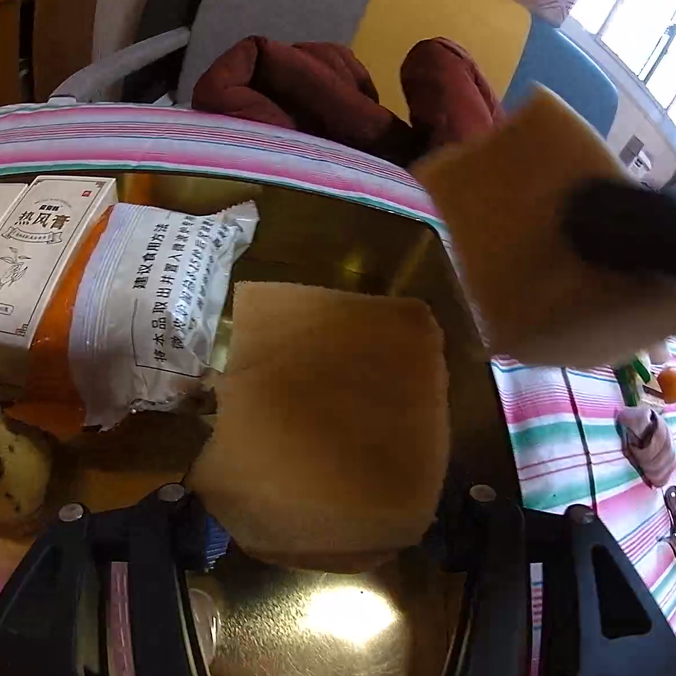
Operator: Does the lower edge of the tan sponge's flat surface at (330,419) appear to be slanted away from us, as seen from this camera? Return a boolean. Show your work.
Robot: Normal (right, down, forward): x=0.02, y=-0.39, z=-0.92
Result: False
